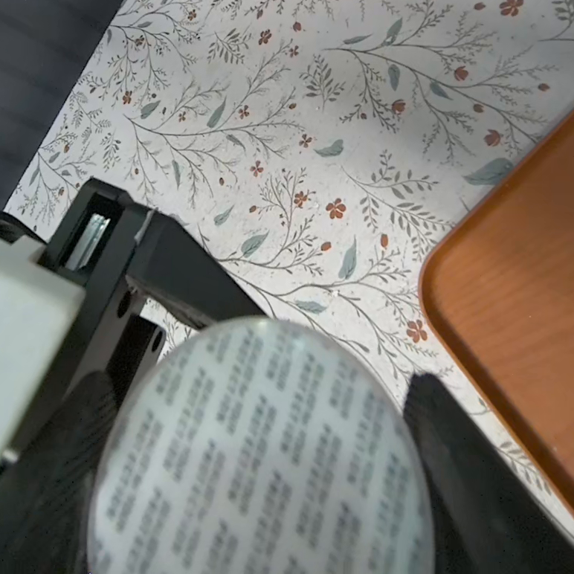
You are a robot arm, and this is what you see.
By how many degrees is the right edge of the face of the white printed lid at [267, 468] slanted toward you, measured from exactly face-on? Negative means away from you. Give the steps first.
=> Normal (right, down, forward): [0.08, -0.31, -0.95]
Result: -3
